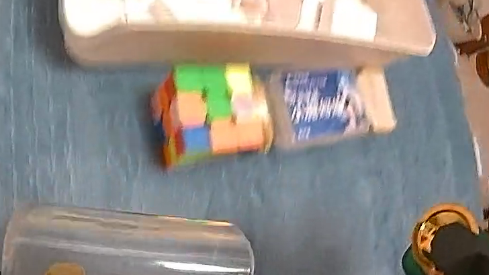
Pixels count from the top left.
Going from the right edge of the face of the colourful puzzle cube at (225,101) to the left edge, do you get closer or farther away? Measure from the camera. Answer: Closer.
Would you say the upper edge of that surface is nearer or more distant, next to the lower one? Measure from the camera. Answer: More distant.
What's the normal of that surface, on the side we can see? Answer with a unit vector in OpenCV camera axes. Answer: [0.44, -0.20, -0.87]
